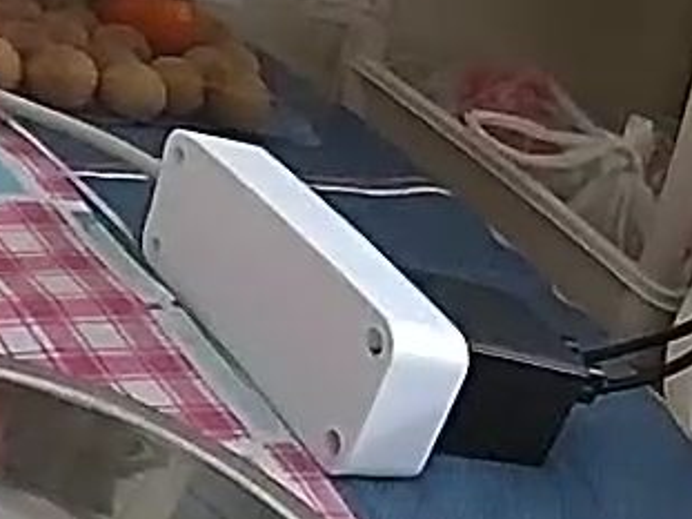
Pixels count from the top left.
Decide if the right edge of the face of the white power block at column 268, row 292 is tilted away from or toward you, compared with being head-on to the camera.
Toward.

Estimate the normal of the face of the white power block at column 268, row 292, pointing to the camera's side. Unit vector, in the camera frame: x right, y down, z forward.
x=-0.74, y=-0.11, z=-0.66

